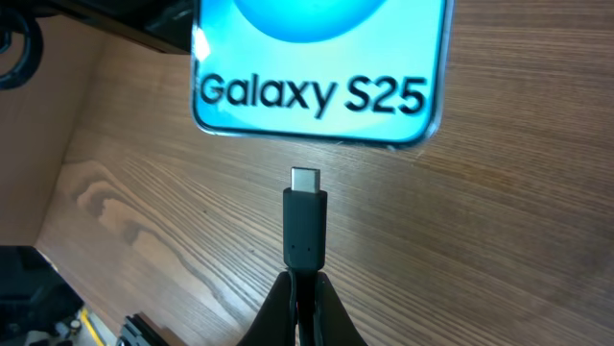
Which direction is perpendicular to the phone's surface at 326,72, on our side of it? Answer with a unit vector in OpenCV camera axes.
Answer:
x=-0.31, y=0.03, z=-0.95
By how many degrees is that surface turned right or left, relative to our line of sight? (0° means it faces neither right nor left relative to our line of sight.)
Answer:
left by 15°
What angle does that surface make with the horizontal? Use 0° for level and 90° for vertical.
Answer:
16°
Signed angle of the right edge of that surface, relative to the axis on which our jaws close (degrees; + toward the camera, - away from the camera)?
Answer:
18
